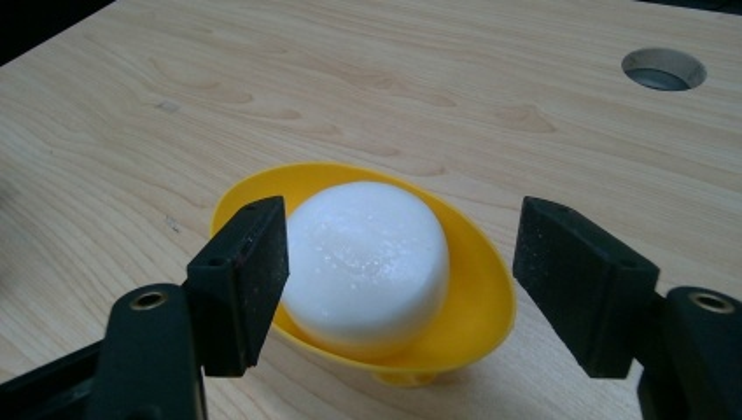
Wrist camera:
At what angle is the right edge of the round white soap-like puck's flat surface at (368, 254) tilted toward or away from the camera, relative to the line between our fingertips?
7° toward the camera

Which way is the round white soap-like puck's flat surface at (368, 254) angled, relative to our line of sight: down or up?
Up

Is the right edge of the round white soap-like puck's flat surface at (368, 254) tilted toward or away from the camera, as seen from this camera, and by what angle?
8° toward the camera

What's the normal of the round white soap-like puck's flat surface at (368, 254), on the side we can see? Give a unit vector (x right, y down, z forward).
(-0.12, -0.59, -0.80)

